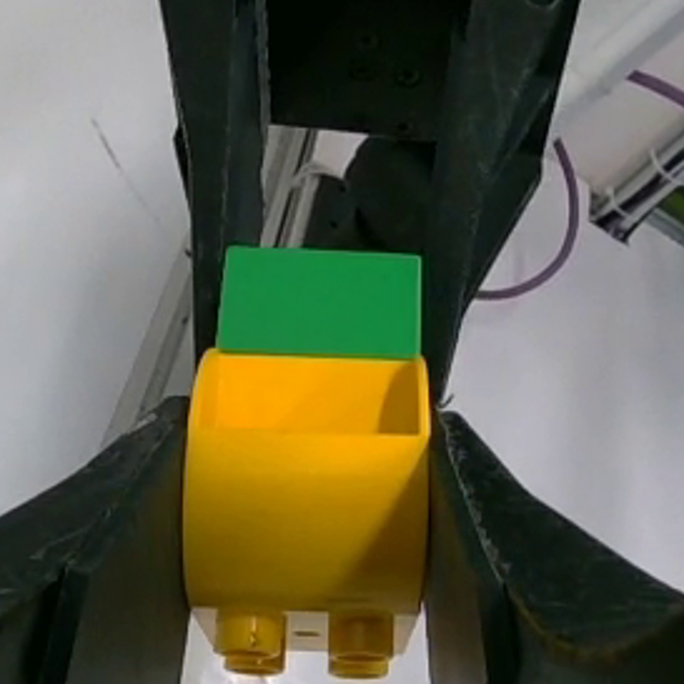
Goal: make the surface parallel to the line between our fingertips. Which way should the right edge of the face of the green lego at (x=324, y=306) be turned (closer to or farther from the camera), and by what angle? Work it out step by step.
Normal (right, down, forward): (0.05, -0.49, -0.87)
Line between the fingertips: (1.00, 0.01, -0.01)
Result: Turn it 3° closer to the camera.
